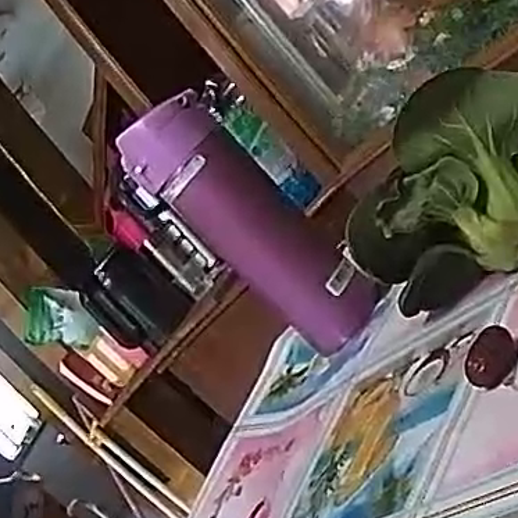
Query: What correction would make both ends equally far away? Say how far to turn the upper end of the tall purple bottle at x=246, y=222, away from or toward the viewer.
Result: turn it 3 deg away from the viewer
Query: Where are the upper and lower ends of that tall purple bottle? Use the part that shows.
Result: x=143, y=108 and x=356, y=334
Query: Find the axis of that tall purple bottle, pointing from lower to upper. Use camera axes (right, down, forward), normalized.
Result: (-0.72, -0.68, -0.10)
